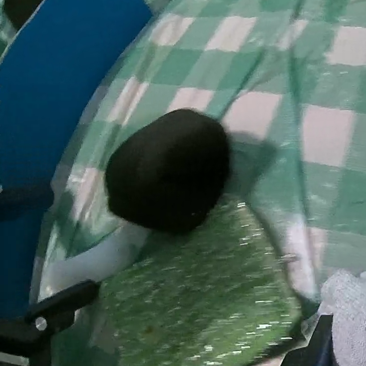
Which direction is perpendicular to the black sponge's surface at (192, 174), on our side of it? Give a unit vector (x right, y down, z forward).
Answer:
(0.31, 0.18, -0.93)
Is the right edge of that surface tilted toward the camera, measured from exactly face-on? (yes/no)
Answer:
No.
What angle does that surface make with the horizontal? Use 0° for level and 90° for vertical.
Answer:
62 degrees.
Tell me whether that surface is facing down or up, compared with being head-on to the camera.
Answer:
Down.
